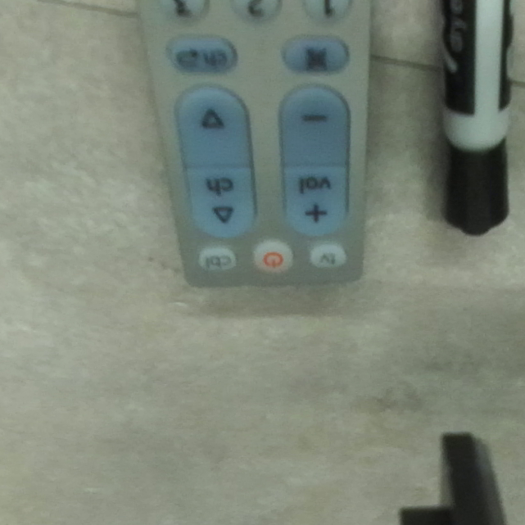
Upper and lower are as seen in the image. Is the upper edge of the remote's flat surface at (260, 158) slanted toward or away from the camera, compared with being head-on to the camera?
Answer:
Toward.
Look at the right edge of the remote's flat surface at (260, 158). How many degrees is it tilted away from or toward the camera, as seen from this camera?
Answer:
1° toward.
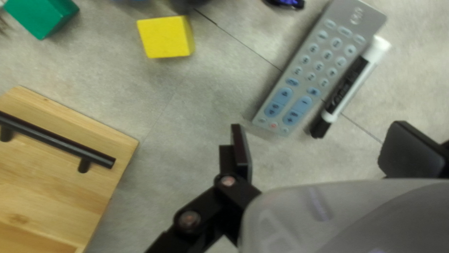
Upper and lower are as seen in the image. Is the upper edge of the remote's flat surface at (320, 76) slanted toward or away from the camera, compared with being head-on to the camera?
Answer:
Toward.
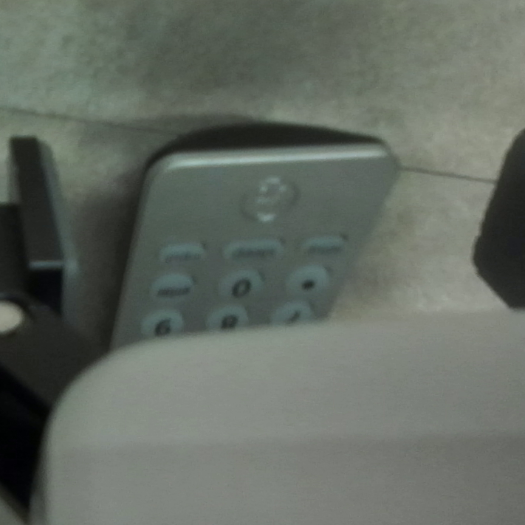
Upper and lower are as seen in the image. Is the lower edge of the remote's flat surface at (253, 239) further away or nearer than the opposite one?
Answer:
Further away.
